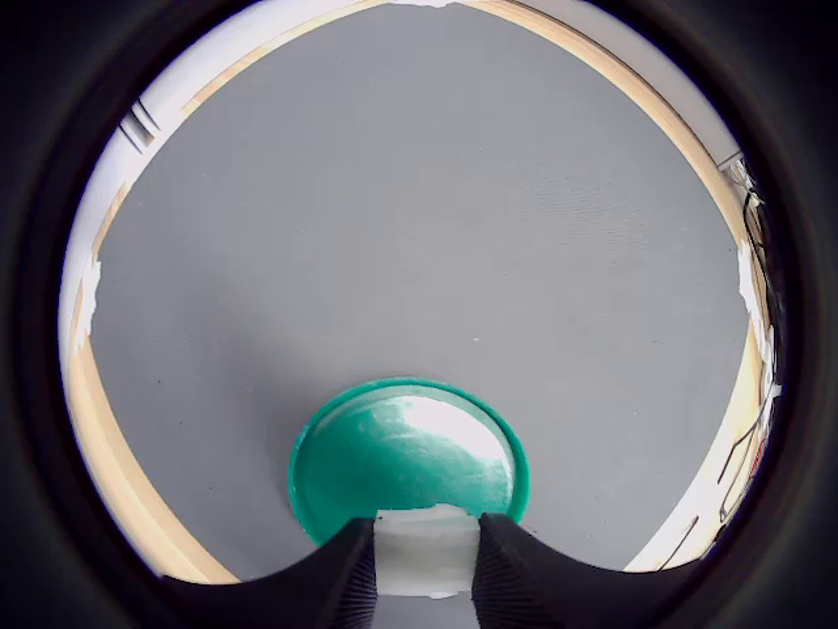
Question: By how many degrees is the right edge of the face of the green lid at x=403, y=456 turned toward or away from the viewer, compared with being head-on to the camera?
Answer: 0 degrees

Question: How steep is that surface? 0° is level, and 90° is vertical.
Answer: 1 degree

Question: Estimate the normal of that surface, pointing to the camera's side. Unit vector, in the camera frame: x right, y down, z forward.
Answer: (0.03, -0.13, -0.99)

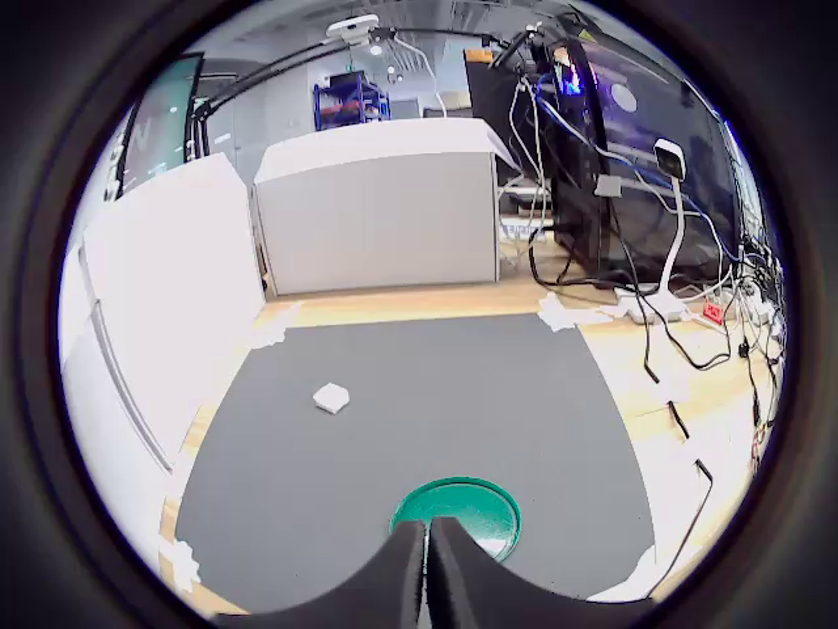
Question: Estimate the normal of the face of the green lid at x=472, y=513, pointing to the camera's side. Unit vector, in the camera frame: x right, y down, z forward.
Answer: (-0.12, -0.84, -0.54)

